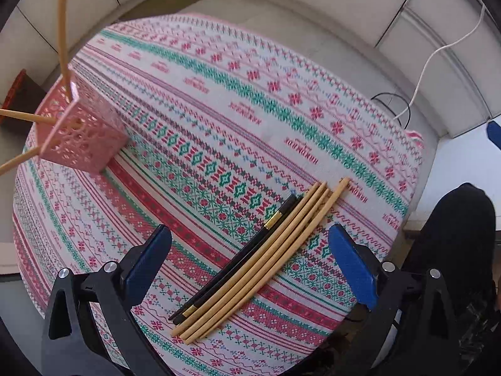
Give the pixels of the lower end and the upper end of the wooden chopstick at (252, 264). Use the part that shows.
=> (172, 335) and (323, 181)
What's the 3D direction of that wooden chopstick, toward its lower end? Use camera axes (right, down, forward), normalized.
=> [-0.67, 0.74, -0.10]
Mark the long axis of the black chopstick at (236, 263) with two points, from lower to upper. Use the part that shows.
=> (172, 322) and (295, 196)
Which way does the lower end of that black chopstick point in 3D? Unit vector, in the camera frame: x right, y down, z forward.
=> [-0.67, 0.74, -0.09]
